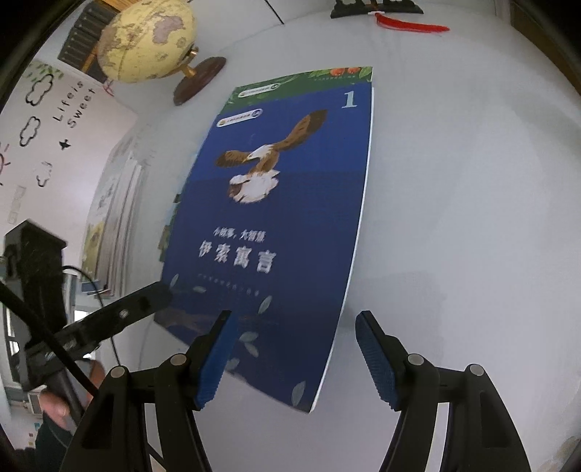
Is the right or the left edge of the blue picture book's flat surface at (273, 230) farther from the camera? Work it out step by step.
Normal (right, down, forward): x=-0.41, y=-0.29, z=-0.86
Result: the left edge
